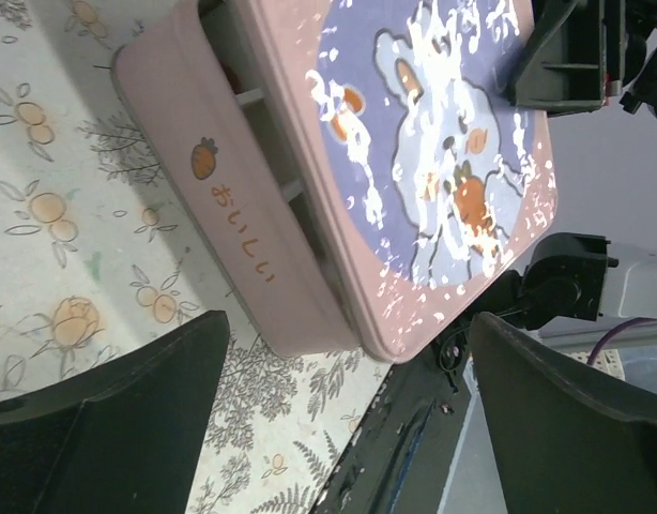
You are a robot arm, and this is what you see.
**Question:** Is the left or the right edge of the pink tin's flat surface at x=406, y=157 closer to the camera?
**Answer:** Left.

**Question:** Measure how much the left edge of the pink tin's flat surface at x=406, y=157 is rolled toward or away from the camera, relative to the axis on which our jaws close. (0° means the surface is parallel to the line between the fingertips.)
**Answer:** Toward by 42 degrees.

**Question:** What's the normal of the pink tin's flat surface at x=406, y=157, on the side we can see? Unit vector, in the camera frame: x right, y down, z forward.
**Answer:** (0.62, 0.09, -0.78)

